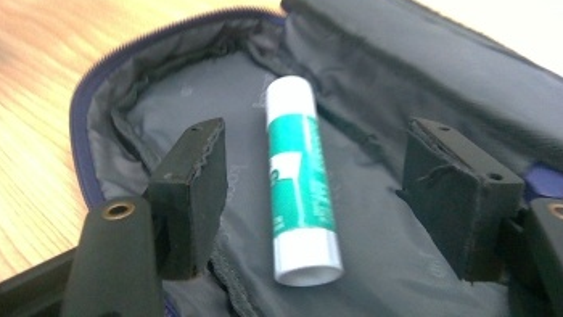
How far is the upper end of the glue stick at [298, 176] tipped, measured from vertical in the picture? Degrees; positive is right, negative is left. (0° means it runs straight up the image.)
-5
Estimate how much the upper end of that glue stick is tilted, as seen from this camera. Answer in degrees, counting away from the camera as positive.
34
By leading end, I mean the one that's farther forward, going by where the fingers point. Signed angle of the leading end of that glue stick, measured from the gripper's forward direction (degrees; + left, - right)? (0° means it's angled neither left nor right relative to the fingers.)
4
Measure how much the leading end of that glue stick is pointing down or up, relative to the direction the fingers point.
33 degrees up
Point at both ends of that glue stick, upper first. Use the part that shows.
[289, 76] and [307, 286]
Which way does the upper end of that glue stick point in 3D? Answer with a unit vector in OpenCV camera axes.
(-0.05, -0.83, 0.56)
